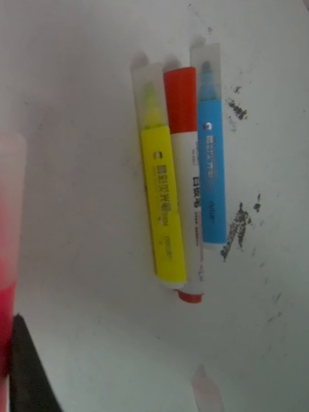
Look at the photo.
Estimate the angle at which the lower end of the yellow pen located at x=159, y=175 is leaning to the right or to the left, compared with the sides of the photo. to the right by 7°
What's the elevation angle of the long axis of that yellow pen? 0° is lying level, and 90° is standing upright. 1°
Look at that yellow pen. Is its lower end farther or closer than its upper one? farther
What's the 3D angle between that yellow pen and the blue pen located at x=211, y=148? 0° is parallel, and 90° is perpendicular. 7°
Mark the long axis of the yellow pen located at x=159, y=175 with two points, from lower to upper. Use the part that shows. x=172, y=288 and x=146, y=65
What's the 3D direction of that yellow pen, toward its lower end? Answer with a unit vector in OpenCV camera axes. [0.08, 0.97, 0.23]
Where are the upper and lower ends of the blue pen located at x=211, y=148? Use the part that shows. x=209, y=44 and x=213, y=248
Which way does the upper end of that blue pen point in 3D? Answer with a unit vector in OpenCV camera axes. [0.00, -0.99, -0.14]
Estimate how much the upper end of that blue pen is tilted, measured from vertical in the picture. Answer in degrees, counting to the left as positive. 1
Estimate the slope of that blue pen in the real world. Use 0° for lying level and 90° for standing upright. 0°
